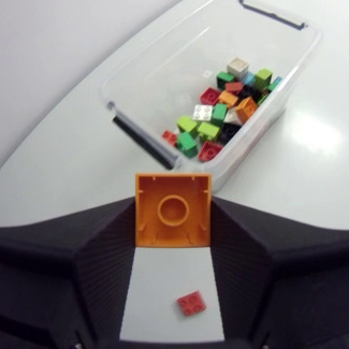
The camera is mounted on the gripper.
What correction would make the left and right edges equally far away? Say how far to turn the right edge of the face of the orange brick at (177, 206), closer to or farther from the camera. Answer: turn it closer to the camera by 1°
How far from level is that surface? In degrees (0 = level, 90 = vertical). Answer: 20°
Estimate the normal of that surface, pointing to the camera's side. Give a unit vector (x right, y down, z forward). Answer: (0.00, -0.09, -1.00)
